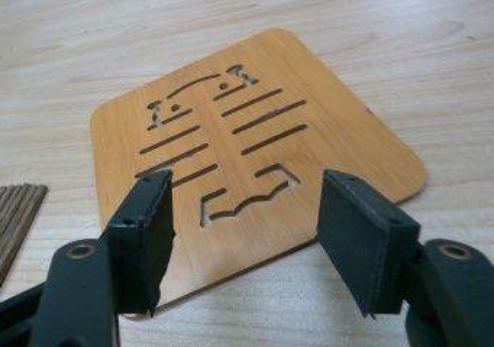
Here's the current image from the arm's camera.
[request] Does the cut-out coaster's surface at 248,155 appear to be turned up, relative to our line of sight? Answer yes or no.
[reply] yes
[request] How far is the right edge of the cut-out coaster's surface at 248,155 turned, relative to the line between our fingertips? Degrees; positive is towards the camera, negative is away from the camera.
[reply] 16
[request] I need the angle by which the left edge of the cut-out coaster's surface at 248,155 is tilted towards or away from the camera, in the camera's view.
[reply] 14 degrees away
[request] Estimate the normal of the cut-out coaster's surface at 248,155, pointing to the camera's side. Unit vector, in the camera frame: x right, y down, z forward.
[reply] (-0.19, -0.55, -0.81)
